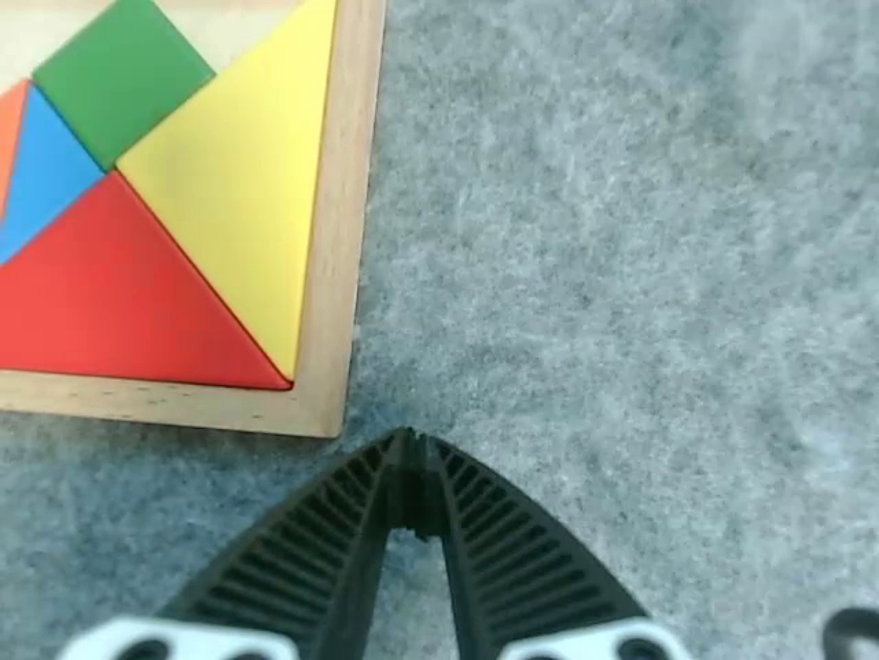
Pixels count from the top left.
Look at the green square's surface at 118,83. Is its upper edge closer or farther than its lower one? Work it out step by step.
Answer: Normal (right, down, forward): x=-0.10, y=-0.17, z=-0.98
Result: farther
